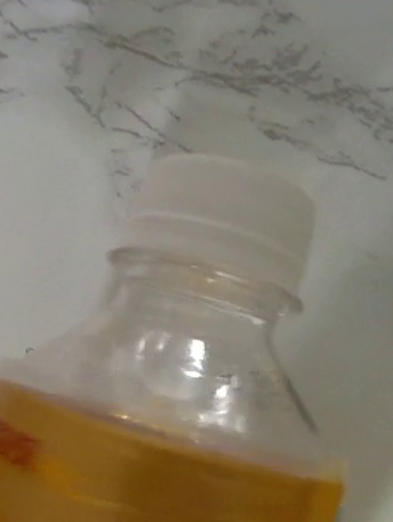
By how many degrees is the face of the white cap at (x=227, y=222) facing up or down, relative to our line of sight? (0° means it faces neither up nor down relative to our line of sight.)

13° up

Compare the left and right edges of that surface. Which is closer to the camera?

left

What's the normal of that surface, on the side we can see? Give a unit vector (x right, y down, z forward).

(0.11, -0.15, -0.98)

